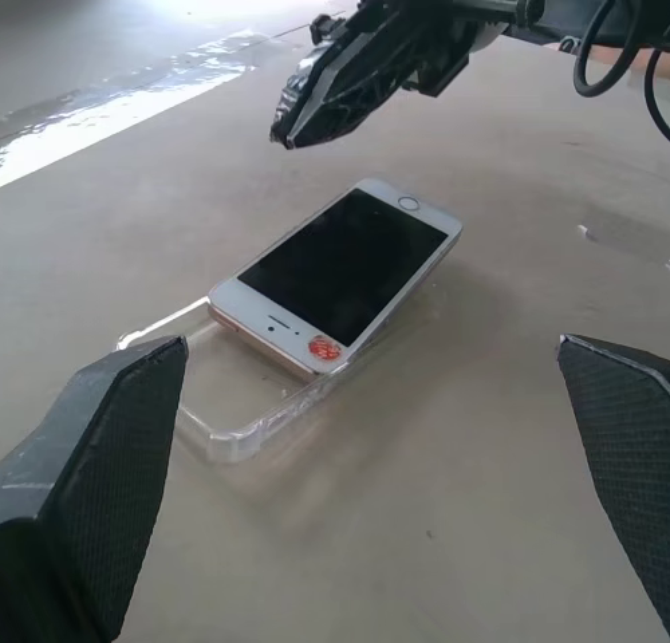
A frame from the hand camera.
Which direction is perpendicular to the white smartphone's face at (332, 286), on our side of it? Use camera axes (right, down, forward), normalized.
(0.13, -0.63, -0.76)

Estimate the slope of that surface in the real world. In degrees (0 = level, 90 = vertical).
7 deg

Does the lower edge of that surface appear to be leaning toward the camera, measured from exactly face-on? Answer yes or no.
yes

